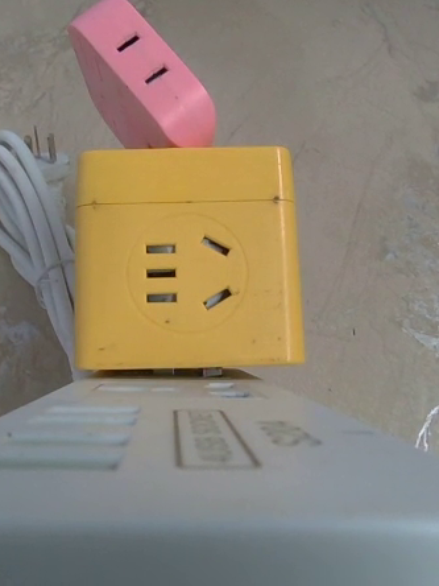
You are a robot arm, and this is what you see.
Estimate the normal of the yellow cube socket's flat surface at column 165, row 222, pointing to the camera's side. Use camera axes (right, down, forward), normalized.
x=0.09, y=-0.13, z=-0.99

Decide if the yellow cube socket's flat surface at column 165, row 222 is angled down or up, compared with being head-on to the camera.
up

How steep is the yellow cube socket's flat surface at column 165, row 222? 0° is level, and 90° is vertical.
21°

